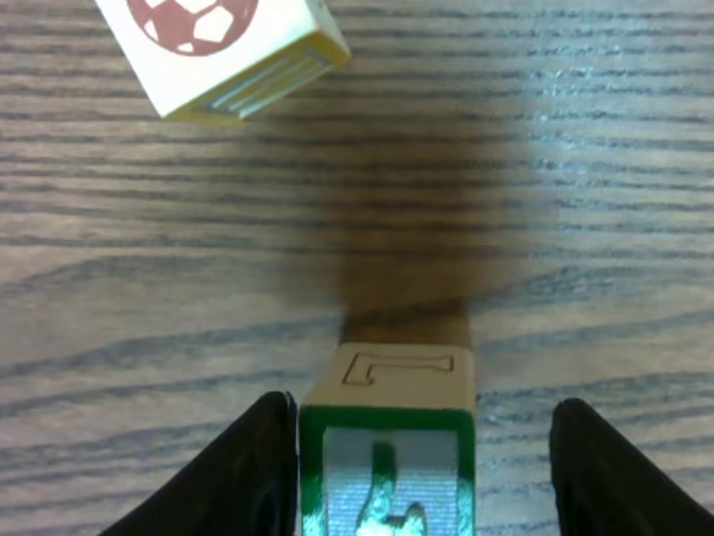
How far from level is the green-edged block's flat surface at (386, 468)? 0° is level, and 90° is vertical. 16 degrees
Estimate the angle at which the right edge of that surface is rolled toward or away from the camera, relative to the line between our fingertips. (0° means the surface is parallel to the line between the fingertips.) 0 degrees
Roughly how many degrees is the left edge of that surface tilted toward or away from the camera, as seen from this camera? 6 degrees away
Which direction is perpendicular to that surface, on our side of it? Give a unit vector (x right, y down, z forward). x=-0.15, y=-0.08, z=-0.99
